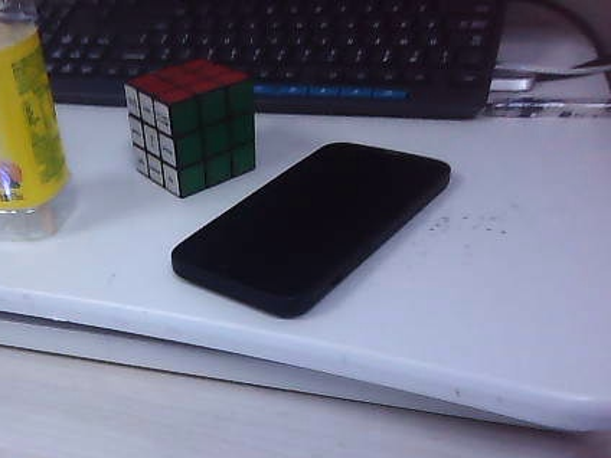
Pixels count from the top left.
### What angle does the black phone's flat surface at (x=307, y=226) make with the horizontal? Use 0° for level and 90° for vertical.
1°

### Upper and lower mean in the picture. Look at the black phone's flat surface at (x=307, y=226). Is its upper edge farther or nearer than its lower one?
farther

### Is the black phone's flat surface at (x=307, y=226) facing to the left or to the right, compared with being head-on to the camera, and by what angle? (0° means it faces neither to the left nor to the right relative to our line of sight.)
0°

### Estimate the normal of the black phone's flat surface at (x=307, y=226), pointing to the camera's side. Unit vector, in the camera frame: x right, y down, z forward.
(0.00, -0.86, -0.52)

